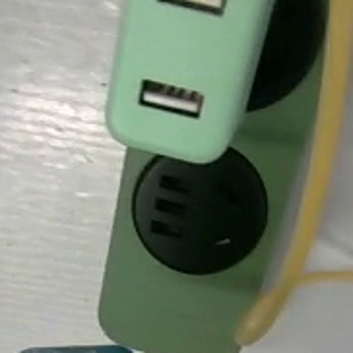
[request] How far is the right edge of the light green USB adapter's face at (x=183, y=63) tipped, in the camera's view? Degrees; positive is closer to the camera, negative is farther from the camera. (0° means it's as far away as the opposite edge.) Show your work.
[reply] Normal (right, down, forward): [-0.14, 0.26, -0.95]
Result: 8
